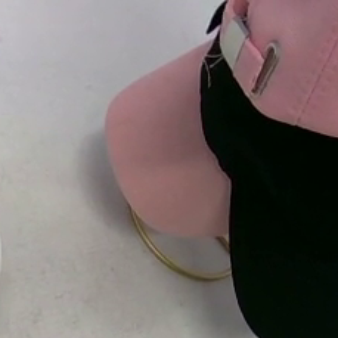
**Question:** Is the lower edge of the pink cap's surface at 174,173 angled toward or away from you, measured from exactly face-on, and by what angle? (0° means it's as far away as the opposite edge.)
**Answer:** Away by 14 deg

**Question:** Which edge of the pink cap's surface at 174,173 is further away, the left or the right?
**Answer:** Left

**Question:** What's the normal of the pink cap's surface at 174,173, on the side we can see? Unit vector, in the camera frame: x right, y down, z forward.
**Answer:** x=-0.26, y=0.22, z=-0.94

